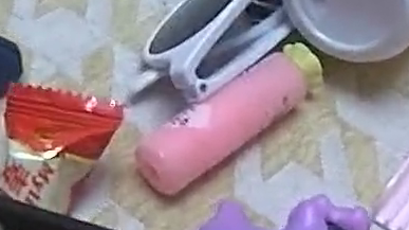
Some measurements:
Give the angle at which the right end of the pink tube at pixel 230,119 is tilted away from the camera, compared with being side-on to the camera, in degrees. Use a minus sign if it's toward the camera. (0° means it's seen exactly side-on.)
30
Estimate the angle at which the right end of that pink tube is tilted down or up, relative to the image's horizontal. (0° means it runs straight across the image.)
35° up
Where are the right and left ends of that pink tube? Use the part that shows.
316,59 and 144,180
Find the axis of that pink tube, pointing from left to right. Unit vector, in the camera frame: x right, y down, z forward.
[0.73, -0.50, 0.47]
